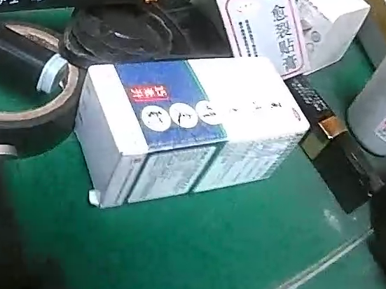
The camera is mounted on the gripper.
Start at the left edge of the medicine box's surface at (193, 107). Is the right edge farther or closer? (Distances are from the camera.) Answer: farther
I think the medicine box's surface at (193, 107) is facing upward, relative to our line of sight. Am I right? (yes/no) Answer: yes
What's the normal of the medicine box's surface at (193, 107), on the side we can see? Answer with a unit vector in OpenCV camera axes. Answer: (0.37, -0.54, -0.76)
